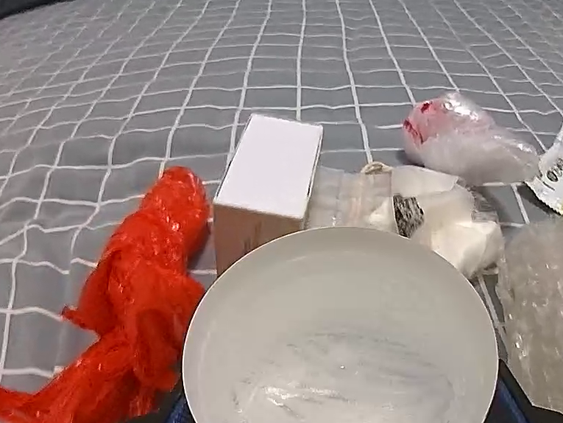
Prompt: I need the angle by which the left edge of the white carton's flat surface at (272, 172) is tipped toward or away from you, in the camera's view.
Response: Toward by 7°

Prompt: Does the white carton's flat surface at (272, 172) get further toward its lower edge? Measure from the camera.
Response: No

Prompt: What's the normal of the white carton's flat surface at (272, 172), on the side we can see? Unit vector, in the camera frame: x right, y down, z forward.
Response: x=0.09, y=-0.67, z=-0.73

